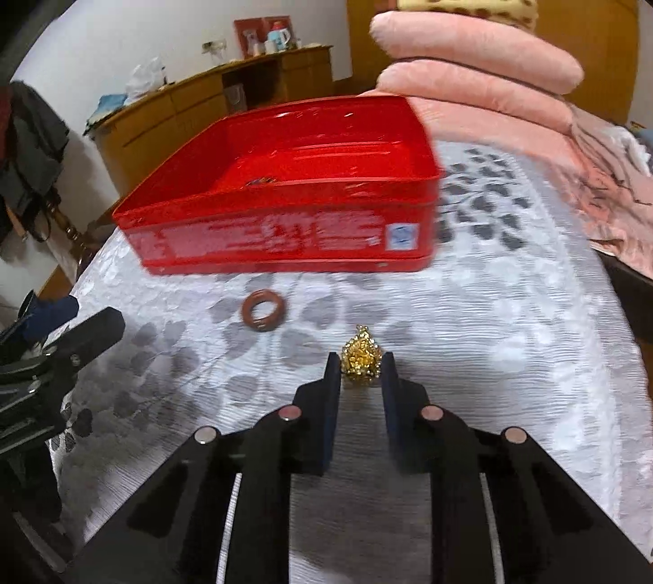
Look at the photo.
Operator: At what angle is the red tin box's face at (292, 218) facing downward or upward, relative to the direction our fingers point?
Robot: 37 degrees down
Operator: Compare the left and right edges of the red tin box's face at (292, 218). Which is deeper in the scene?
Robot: left
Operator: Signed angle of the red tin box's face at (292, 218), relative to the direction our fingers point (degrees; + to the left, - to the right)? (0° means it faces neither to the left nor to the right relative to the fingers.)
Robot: 4
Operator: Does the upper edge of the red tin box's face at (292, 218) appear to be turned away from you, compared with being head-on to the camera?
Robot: no
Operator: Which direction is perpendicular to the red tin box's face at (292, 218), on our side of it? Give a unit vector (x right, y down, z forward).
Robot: (-0.13, 0.78, -0.61)
